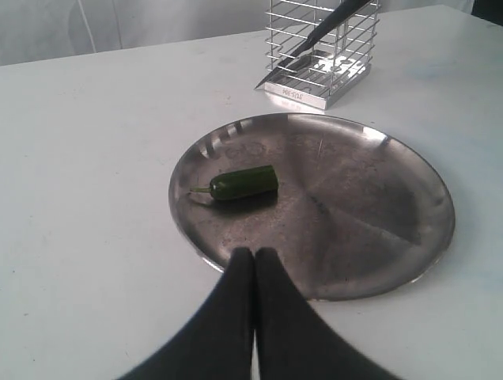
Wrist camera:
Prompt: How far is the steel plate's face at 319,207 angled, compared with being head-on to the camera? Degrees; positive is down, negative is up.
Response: -48

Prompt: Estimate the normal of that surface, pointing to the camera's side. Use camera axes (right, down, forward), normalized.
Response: (0.01, -0.76, -0.65)

